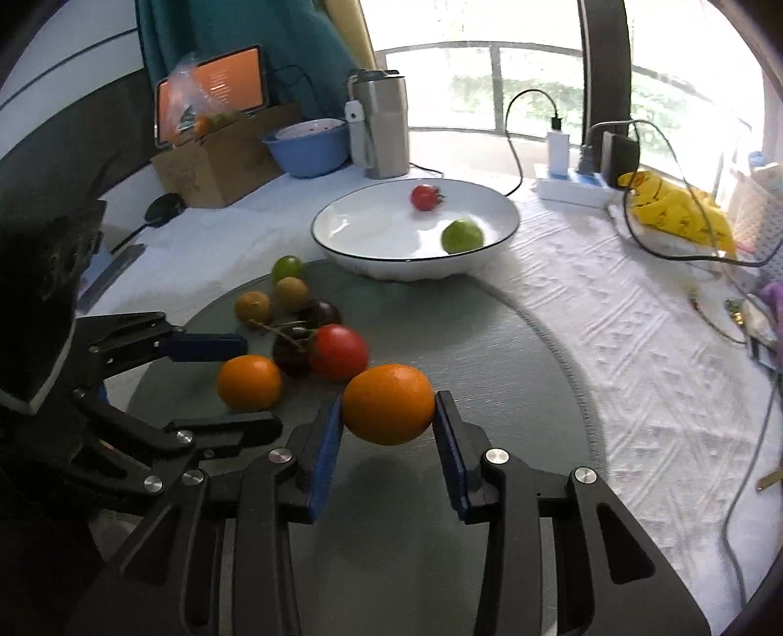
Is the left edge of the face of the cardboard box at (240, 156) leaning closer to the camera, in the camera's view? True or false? True
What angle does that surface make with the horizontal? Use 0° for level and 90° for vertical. 87°
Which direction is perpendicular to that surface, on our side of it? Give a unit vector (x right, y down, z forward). (0.88, 0.28, -0.37)
